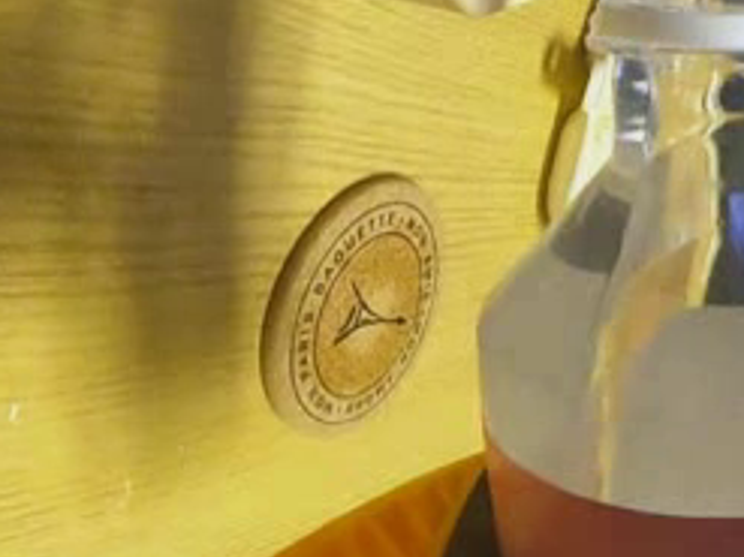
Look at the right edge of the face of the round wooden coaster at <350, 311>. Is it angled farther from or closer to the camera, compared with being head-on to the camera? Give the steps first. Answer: Normal (right, down, forward): [0.82, 0.26, -0.51]
Result: Farther
